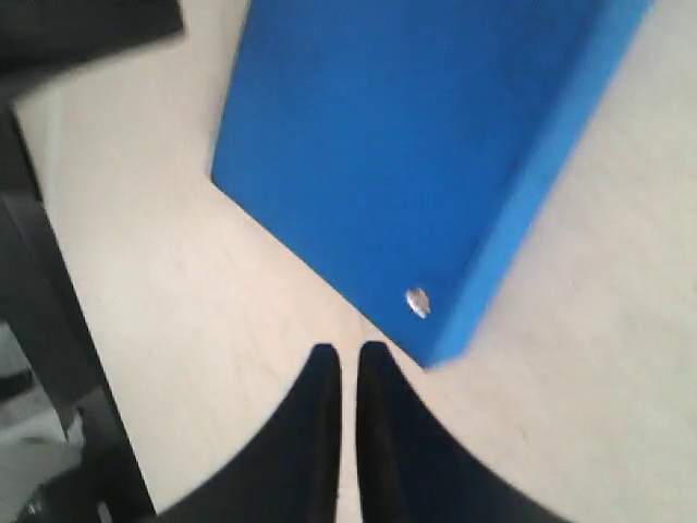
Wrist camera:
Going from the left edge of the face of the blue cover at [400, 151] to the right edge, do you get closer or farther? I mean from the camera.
closer

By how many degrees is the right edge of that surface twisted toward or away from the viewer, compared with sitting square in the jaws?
toward the viewer by 47°

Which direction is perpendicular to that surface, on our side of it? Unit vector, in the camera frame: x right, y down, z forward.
x=-0.71, y=0.05, z=-0.70

